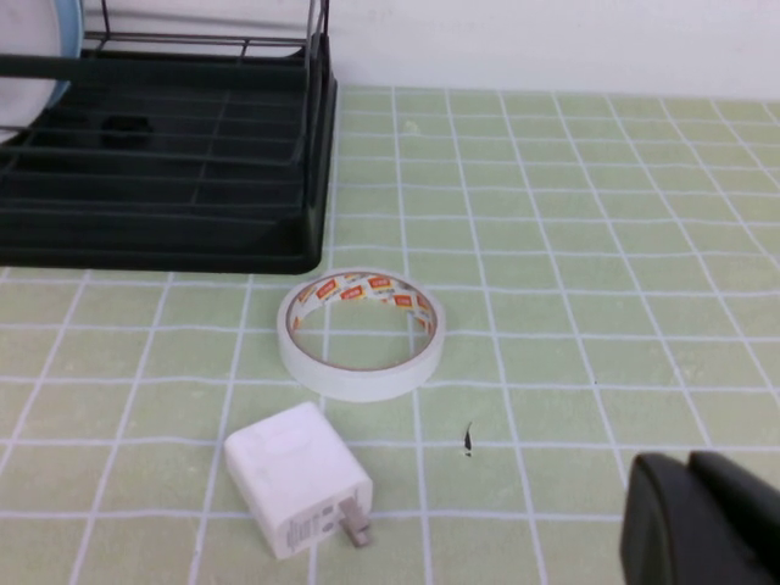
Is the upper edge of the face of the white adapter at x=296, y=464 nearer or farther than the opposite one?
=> farther
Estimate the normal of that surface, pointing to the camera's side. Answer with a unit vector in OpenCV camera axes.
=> x=0.07, y=-0.76, z=-0.64
